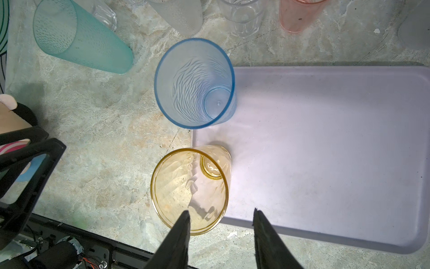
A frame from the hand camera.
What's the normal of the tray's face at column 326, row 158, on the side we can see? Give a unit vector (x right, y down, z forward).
[-0.21, 0.05, -0.98]

